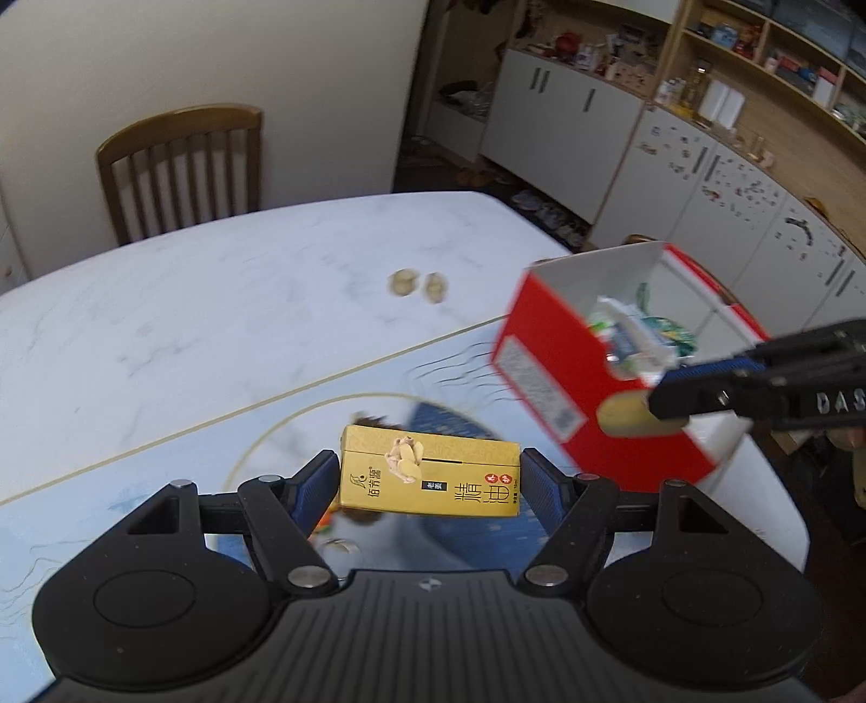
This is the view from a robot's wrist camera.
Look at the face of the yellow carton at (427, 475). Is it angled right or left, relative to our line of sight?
Right

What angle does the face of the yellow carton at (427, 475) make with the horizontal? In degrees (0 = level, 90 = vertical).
18 degrees

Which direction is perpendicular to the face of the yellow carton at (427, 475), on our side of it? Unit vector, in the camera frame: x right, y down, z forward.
[0.20, -0.41, -0.89]

